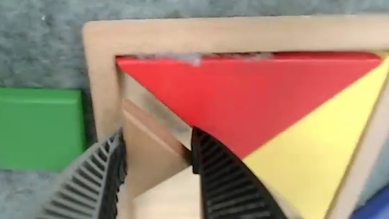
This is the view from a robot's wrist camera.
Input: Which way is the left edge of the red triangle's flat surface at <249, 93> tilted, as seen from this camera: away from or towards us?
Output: towards
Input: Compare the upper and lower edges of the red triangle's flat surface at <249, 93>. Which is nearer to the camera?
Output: upper
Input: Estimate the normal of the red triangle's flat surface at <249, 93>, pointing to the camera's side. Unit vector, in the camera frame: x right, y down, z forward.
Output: x=0.10, y=0.52, z=-0.85
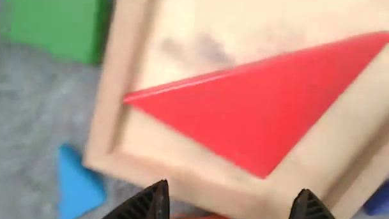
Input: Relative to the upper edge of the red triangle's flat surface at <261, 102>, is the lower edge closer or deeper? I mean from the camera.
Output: deeper
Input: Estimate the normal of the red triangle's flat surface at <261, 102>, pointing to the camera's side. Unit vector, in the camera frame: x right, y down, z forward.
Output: x=-0.10, y=0.37, z=-0.92
